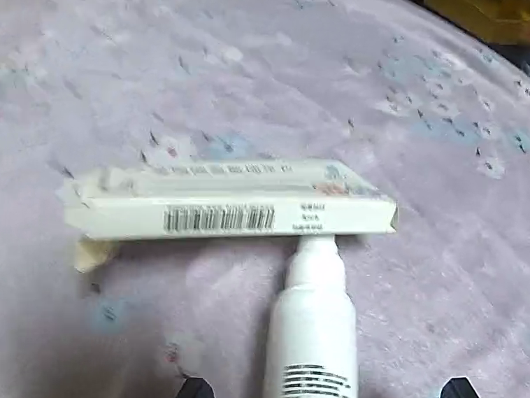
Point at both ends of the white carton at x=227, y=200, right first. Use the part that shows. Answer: x=396, y=199 and x=60, y=210
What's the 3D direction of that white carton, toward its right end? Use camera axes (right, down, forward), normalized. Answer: (0.97, -0.02, 0.24)
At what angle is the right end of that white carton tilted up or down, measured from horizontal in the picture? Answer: up by 2 degrees
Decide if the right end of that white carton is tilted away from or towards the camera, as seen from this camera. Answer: away from the camera
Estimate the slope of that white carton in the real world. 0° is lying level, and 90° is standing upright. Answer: 7 degrees
